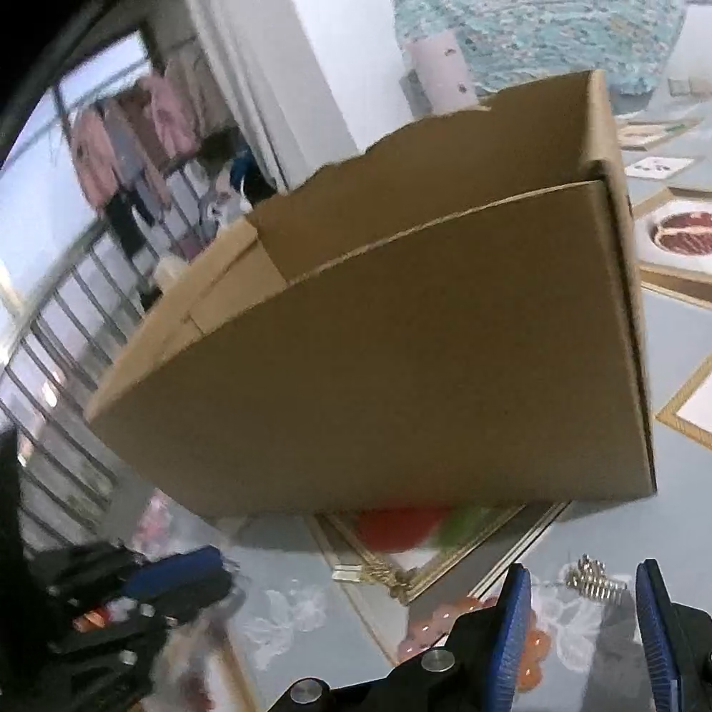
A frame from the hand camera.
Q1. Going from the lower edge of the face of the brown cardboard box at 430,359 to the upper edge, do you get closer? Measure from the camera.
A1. yes

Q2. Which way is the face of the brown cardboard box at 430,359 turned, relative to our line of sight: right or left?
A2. left

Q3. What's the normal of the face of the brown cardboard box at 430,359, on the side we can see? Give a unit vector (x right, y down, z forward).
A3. (-0.31, 0.72, -0.62)

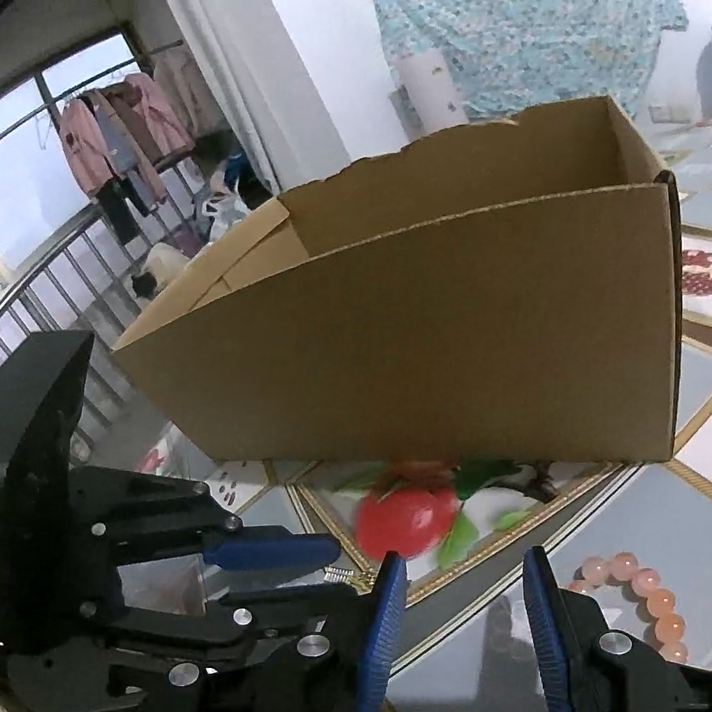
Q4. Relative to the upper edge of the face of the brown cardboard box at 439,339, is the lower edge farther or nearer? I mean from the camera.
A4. farther

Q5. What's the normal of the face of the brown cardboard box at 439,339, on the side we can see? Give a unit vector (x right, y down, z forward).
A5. (-0.36, 0.70, -0.62)

